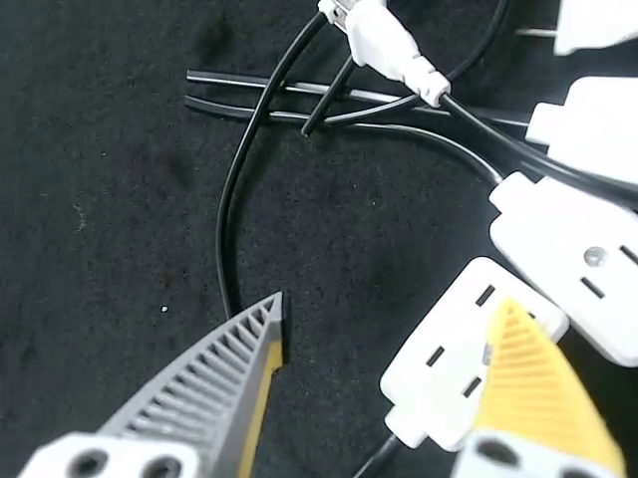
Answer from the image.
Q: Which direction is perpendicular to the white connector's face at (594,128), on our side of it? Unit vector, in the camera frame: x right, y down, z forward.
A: [-0.37, -0.14, -0.92]
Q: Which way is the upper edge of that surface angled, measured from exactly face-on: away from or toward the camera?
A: Away from the camera
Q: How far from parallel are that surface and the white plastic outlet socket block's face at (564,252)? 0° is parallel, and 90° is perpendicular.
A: 3°
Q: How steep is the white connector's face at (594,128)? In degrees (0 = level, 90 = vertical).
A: 4°
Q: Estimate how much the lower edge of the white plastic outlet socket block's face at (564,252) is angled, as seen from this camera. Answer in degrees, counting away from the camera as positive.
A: -6
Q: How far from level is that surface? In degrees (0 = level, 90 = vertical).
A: 2°
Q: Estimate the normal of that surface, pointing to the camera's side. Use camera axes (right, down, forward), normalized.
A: [-0.33, -0.13, -0.94]
